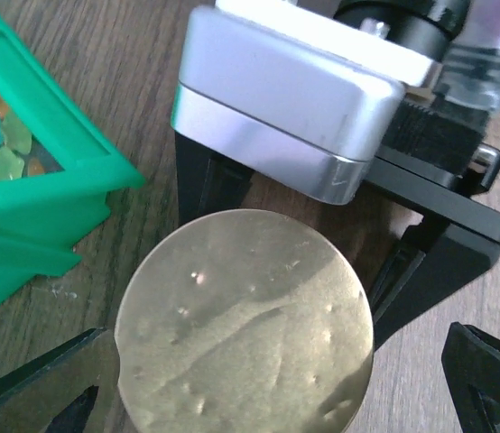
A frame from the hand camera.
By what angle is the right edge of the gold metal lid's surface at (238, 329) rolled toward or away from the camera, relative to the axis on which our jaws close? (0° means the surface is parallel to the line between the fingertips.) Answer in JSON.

{"direction": "away", "degrees": 1}

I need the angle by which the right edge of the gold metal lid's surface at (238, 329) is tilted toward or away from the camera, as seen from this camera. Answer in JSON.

{"direction": "toward", "degrees": 6}

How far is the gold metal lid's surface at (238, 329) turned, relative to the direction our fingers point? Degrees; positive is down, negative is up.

-42

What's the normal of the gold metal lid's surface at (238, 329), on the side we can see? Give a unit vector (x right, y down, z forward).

(-0.08, -0.31, -0.95)

